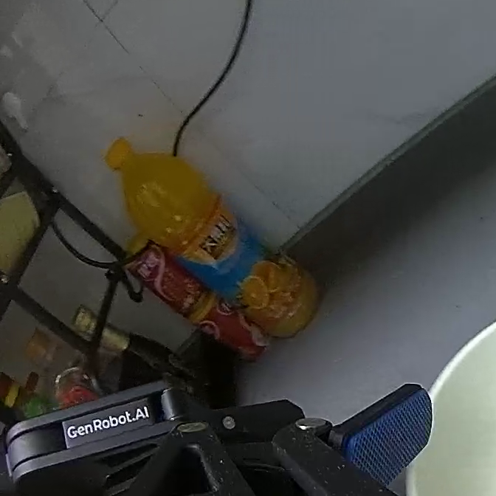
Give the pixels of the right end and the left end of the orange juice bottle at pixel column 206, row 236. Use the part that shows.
column 309, row 320 and column 111, row 145
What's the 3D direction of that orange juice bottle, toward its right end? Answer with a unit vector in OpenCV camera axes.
(0.76, 0.60, 0.24)
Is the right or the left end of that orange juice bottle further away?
The right end
